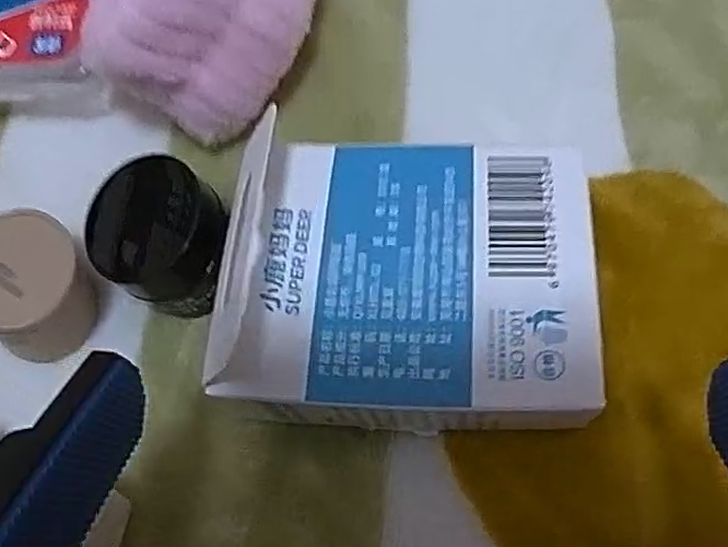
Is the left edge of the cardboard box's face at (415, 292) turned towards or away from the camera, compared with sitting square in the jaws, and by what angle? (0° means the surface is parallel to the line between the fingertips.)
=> 3 deg away from the camera
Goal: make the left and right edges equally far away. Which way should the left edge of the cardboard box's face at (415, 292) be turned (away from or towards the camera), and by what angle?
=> Turn it 4 deg towards the camera
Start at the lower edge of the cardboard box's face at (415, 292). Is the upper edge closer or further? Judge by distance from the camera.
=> Further
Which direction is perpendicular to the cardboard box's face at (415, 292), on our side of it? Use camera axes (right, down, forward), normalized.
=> [-0.13, -0.39, -0.91]
